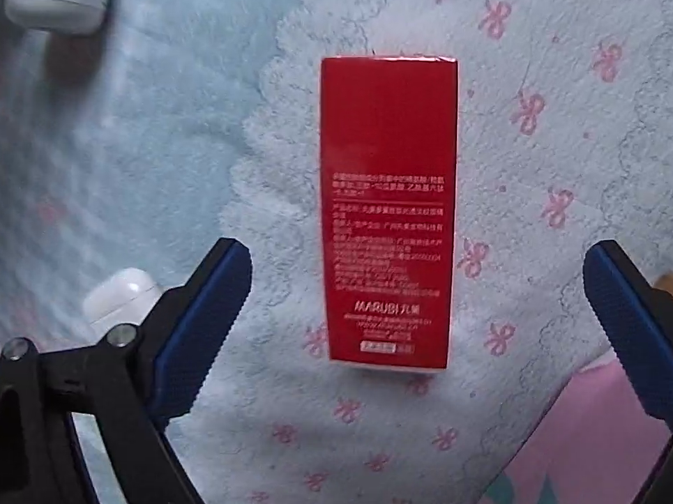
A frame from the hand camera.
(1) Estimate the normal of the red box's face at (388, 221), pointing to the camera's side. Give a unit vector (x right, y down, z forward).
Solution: [-0.25, 0.32, -0.91]
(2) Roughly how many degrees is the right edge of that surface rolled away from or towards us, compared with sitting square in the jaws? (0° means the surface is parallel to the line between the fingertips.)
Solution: 5° towards us
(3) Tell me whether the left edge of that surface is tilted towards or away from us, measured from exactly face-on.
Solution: away from us
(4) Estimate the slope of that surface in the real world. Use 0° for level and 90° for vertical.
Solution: 3°
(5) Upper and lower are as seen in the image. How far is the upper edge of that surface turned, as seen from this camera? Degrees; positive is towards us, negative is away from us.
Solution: 15
